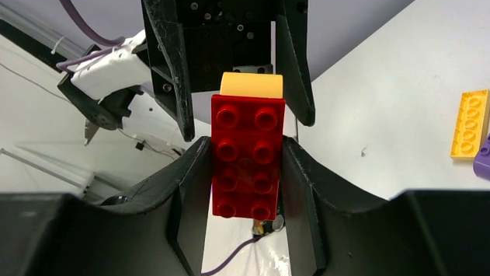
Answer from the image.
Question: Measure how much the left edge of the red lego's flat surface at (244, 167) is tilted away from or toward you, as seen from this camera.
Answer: 2 degrees away from me

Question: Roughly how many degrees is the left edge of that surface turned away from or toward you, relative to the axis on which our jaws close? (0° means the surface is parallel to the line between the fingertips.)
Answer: 0 degrees

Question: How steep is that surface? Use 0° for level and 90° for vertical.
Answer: 80 degrees

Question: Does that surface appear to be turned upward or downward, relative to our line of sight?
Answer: Downward

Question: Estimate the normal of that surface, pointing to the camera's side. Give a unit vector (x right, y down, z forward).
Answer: x=-0.02, y=0.43, z=-0.90

